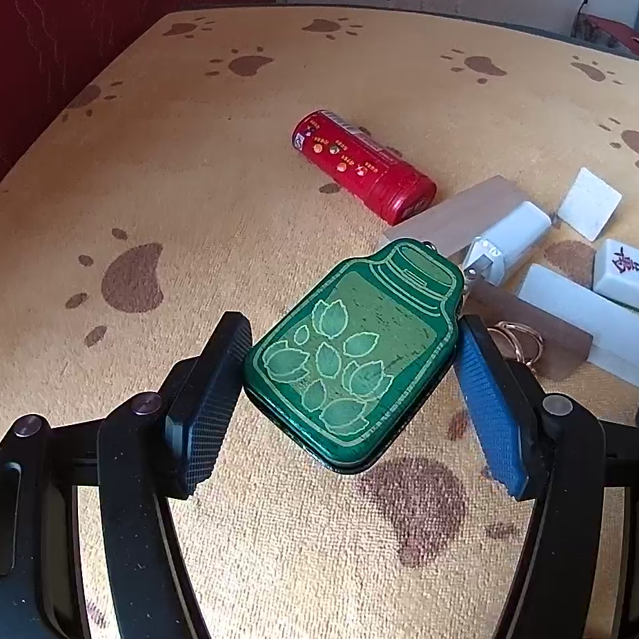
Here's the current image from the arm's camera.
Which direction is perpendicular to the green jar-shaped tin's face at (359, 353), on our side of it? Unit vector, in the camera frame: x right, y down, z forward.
[-0.05, -0.40, -0.91]

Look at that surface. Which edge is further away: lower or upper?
Upper.

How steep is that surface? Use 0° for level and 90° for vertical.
6°.

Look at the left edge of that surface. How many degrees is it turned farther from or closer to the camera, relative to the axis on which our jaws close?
0°.

